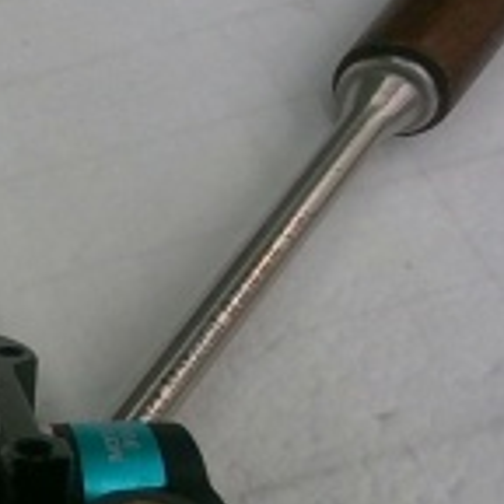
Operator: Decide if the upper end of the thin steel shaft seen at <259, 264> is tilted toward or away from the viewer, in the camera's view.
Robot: away from the viewer
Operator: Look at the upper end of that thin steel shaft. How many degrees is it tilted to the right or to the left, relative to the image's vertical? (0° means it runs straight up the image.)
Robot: to the right by 37°
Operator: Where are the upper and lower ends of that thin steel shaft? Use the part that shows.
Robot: <410, 64> and <133, 429>
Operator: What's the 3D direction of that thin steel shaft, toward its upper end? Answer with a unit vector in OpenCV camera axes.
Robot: [0.48, -0.71, 0.51]
